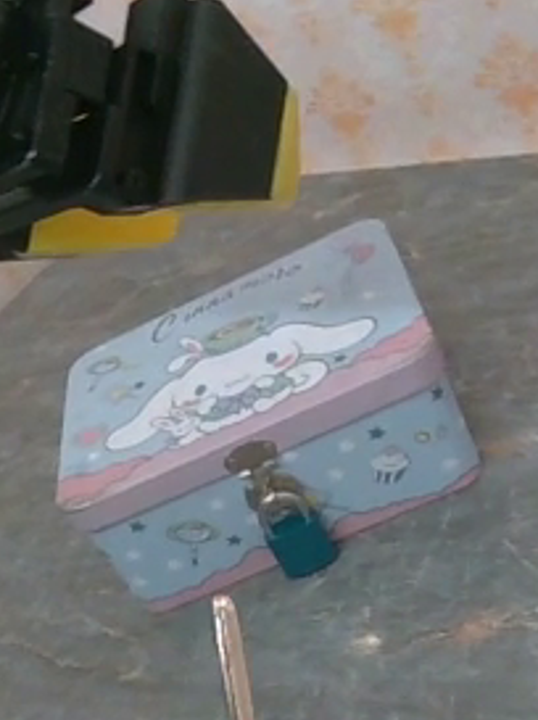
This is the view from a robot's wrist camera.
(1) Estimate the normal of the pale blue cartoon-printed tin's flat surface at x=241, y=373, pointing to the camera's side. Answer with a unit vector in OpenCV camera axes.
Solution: [-0.42, -0.75, -0.52]
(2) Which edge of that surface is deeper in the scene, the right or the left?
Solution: The left edge
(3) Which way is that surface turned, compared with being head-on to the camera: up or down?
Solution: Up
